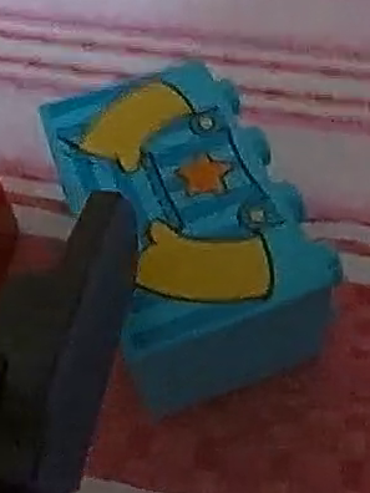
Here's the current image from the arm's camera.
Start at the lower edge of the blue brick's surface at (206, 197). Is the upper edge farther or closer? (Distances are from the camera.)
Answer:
farther
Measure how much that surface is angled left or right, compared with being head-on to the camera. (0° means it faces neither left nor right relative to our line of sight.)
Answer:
3° left
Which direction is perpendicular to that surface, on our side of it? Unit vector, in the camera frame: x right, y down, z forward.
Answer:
(-0.07, -0.50, -0.86)
